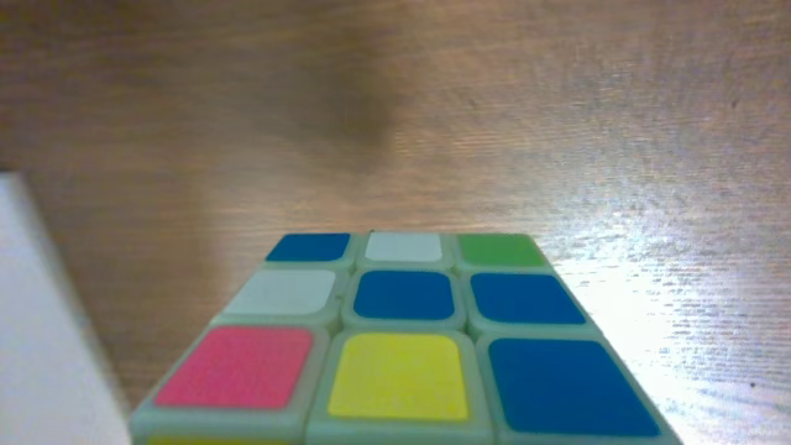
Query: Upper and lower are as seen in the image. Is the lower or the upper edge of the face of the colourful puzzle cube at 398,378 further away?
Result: Upper
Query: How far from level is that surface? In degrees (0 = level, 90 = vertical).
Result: 89 degrees
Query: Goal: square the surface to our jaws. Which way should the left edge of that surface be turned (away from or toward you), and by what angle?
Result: Turn it 1 degree away from me
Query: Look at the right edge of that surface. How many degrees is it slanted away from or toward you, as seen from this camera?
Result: 2 degrees away
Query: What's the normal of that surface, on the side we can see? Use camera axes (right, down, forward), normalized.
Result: [0.02, -0.92, -0.39]
